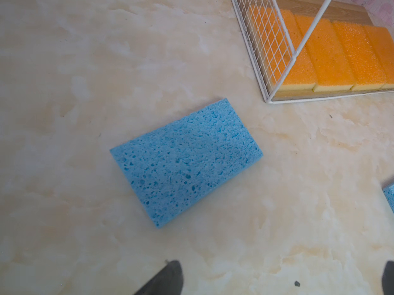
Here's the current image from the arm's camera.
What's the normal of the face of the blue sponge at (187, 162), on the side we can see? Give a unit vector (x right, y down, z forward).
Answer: x=0.05, y=-0.37, z=-0.93
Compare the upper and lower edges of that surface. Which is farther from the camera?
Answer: upper
